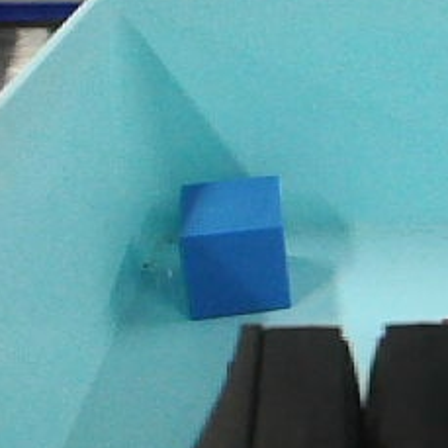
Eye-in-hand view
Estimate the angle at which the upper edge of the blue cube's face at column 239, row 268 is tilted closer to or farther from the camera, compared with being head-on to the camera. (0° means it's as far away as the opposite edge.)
35° closer to the camera
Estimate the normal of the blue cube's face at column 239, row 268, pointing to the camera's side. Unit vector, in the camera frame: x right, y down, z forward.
(-0.01, 0.53, -0.85)
